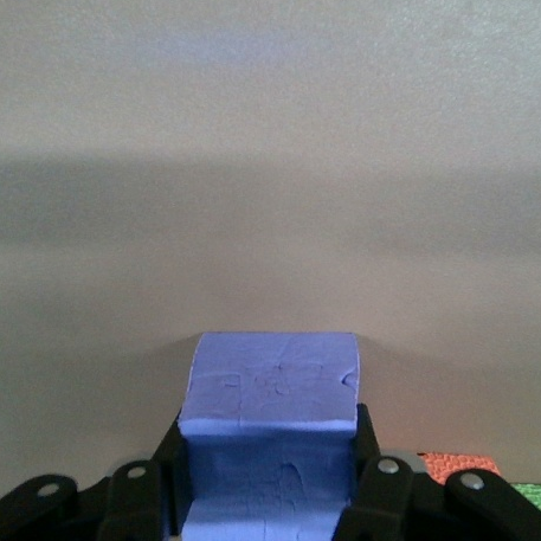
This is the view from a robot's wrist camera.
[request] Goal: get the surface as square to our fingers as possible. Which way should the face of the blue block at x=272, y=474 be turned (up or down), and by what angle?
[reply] Turn it up by 4 degrees
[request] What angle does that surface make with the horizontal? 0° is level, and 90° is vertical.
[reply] 8 degrees
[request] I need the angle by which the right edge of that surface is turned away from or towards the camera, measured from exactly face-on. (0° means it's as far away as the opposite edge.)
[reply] Towards by 4 degrees
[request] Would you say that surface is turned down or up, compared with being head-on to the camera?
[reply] Down
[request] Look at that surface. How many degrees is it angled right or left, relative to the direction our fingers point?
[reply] Left by 1 degree
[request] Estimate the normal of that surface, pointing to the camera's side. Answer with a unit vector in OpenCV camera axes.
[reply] (-0.07, 0.21, -0.97)
